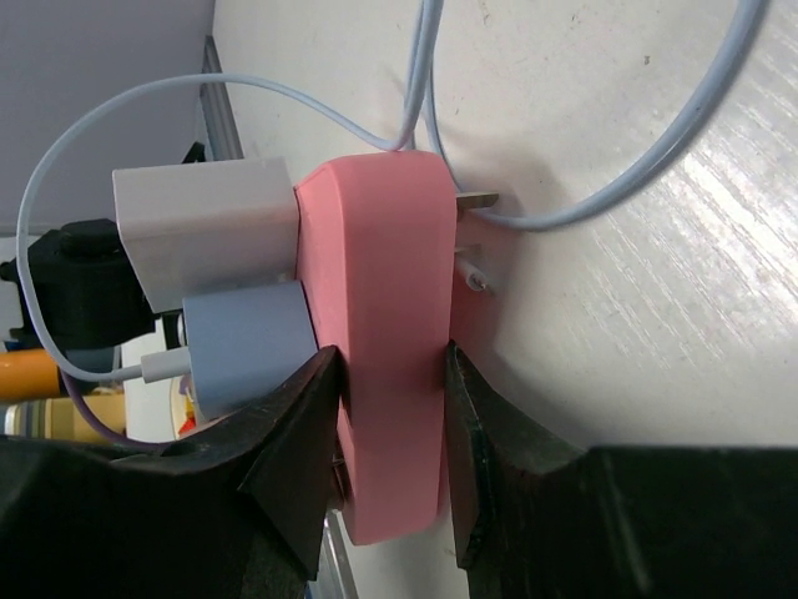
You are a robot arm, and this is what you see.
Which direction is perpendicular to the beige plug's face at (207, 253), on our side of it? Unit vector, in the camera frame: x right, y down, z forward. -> [0.32, 0.81, -0.49]
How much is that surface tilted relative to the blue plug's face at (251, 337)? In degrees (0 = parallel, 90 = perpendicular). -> 84°
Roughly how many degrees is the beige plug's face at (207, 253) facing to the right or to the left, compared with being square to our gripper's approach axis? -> to the right by 20°
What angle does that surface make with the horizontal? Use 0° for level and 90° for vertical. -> 90°
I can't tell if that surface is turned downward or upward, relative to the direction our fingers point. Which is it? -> downward
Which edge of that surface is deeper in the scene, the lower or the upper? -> the lower edge
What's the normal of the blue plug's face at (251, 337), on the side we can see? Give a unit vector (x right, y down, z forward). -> [0.10, -0.44, -0.89]
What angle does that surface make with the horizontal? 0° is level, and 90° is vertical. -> 72°
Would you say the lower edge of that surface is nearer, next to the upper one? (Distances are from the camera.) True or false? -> true
